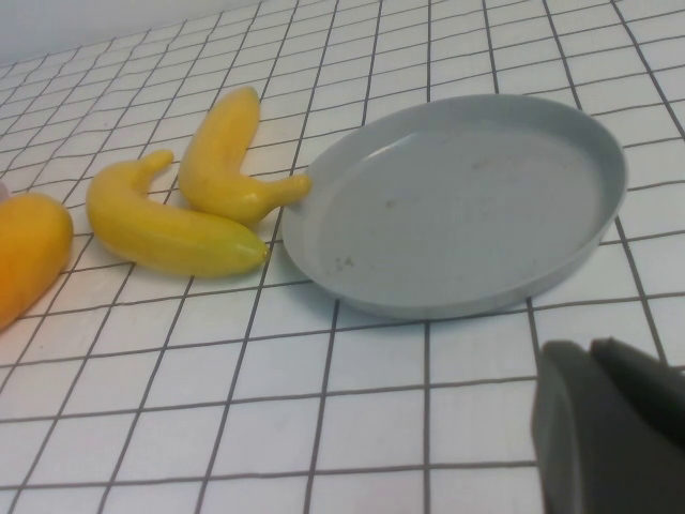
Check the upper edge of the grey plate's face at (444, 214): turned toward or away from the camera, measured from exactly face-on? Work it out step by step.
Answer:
Normal (right, down, forward): x=-0.30, y=-0.71, z=-0.63
Result: away
